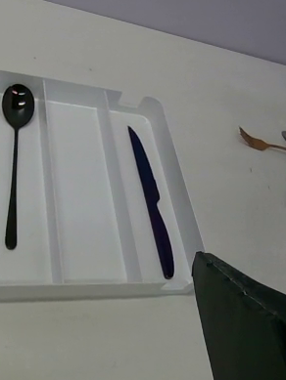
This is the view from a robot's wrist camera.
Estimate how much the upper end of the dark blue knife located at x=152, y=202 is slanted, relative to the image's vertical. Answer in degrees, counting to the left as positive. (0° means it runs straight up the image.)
15
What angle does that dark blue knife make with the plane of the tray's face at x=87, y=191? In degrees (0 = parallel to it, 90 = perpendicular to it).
0 deg
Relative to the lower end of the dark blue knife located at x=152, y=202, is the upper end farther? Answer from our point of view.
Yes
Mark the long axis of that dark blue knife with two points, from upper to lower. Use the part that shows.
x=132, y=126 and x=172, y=278
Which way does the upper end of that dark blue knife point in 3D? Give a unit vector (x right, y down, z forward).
x=-0.21, y=-0.84, z=0.50
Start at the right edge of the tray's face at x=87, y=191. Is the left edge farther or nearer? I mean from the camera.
Nearer
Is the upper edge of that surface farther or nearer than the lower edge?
Farther
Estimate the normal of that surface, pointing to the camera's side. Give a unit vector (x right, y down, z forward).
x=0.42, y=-0.54, z=-0.73
